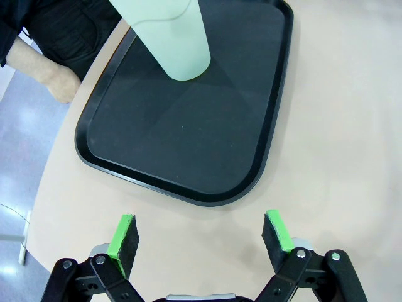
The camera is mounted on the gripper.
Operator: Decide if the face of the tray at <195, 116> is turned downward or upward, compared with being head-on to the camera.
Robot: upward
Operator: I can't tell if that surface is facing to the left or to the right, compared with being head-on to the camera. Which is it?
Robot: to the left
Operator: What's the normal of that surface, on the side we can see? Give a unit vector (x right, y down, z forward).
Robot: [-0.23, -0.31, -0.92]
